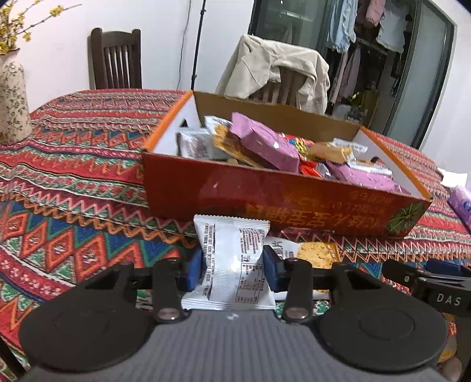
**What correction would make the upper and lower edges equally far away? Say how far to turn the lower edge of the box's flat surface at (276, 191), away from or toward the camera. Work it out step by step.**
Normal (right, down, forward): [0.00, 0.65, -0.76]
Result: turn it toward the camera by 41 degrees

